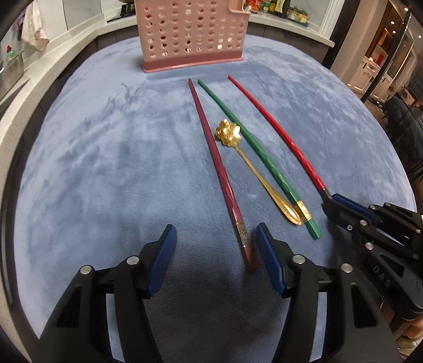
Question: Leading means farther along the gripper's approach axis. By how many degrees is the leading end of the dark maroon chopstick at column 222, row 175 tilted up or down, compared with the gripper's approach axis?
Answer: up by 50 degrees

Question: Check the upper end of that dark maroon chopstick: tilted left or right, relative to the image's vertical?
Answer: left

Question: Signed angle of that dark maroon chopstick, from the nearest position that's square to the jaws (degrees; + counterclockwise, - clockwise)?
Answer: 20

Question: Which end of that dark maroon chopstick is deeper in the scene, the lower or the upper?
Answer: upper

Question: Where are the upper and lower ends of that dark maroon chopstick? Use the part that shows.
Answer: column 188, row 79 and column 254, row 271

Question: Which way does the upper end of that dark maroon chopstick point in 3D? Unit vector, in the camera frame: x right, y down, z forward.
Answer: [-0.26, -0.87, 0.41]

